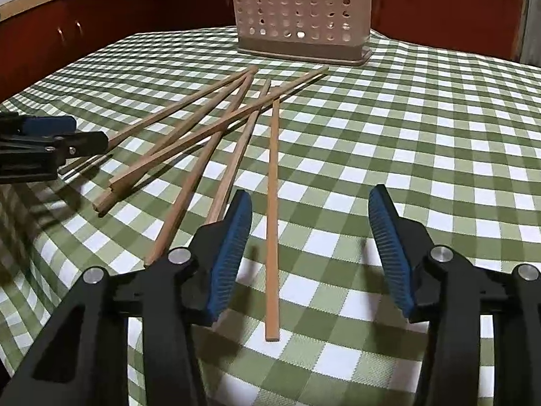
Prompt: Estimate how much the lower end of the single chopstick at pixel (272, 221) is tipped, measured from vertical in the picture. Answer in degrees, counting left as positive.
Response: 1

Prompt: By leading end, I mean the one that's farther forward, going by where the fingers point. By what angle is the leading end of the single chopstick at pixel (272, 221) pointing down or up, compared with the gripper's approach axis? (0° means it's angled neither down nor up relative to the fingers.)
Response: 17° up

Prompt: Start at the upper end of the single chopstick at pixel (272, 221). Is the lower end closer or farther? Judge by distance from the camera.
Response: Closer

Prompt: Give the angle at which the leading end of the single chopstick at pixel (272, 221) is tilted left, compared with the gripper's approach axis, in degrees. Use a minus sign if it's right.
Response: 4

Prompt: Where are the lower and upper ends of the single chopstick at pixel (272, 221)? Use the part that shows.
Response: (272, 342) and (275, 99)

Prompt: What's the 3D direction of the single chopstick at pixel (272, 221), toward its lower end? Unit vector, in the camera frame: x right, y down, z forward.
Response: x=-0.02, y=0.73, z=-0.69

